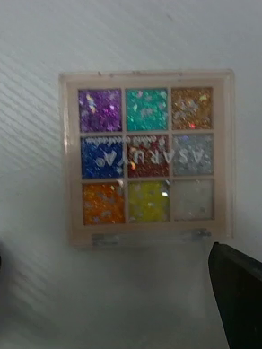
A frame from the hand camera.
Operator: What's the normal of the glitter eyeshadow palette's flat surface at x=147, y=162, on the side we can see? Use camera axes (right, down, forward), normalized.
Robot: x=0.16, y=0.00, z=-0.99
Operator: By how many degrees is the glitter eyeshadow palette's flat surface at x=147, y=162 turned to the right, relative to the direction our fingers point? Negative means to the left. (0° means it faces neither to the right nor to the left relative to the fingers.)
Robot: 8
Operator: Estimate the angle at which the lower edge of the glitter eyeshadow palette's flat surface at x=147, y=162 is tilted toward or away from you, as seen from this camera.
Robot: 2 deg toward.
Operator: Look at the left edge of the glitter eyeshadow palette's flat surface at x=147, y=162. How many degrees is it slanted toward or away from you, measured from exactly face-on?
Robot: 12 deg toward.
